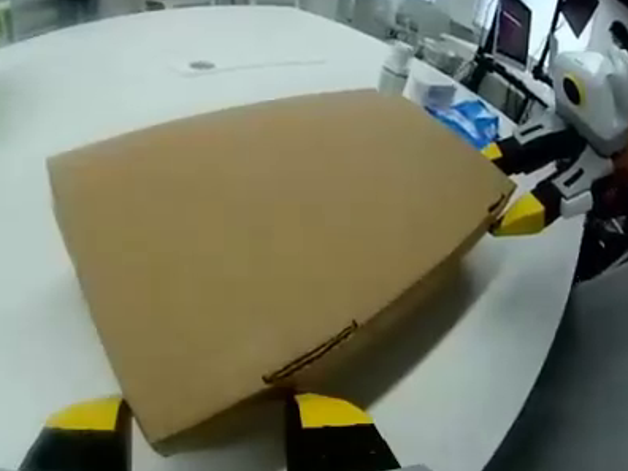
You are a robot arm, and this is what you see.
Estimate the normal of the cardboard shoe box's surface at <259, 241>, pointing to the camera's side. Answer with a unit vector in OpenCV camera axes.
[0.28, -0.64, -0.72]
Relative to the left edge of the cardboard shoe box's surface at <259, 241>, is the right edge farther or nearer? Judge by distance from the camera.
farther
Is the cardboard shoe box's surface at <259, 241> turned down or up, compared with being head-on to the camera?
up
